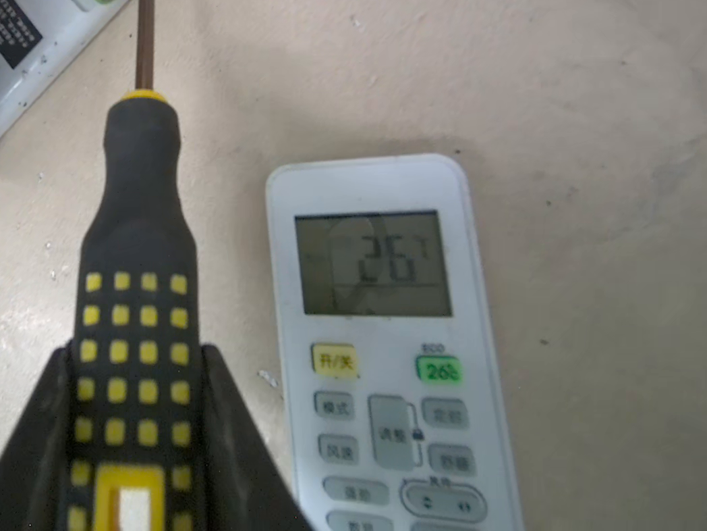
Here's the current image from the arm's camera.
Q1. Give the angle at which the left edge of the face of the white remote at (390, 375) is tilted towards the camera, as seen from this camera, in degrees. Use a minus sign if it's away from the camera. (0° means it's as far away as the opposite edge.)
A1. 7

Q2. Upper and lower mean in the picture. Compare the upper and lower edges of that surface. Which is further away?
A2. the lower edge

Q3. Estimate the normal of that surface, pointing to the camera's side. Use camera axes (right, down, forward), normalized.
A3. (0.08, 0.08, -0.99)

